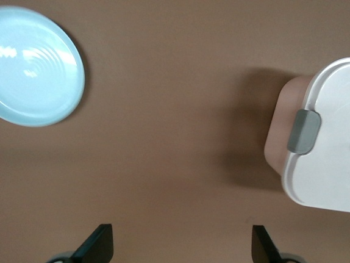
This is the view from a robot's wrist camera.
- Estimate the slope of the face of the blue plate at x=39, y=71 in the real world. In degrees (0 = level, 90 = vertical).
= 2 degrees
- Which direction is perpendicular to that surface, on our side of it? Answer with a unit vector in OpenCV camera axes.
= x=0.04, y=0.20, z=-0.98
